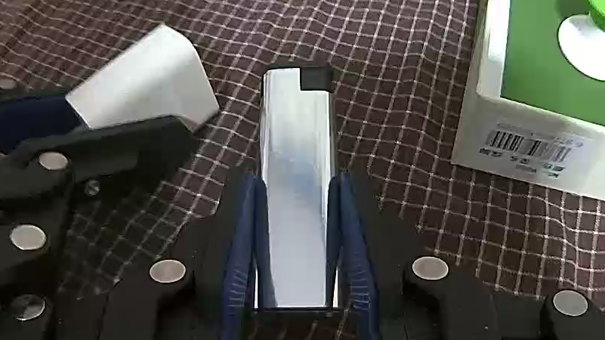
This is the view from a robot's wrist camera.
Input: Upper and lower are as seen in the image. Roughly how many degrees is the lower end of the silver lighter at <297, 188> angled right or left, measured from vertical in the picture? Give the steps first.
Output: Ends: lower <297, 309>; upper <297, 65>
Result: 0°
